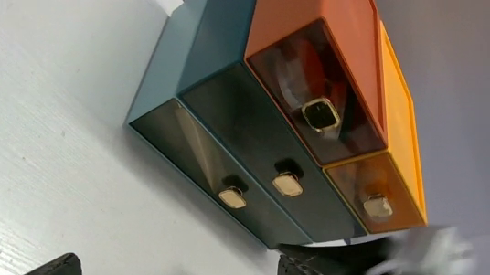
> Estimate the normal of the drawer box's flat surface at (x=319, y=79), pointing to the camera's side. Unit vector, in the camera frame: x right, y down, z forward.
x=-0.09, y=0.71, z=-0.70
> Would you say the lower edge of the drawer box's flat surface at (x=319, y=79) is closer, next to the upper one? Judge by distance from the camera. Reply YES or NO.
NO
